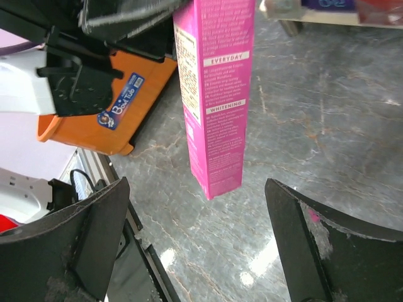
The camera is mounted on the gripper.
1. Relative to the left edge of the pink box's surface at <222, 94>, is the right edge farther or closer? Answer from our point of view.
farther
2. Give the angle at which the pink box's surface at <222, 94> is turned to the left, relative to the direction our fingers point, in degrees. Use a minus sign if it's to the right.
-22
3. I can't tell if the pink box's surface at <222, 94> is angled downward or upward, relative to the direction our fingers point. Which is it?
up
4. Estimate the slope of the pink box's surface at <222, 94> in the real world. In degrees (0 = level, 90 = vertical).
83 degrees
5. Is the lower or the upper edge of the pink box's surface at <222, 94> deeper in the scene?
lower
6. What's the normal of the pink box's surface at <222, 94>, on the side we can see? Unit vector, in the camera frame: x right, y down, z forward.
[0.37, 0.58, -0.73]
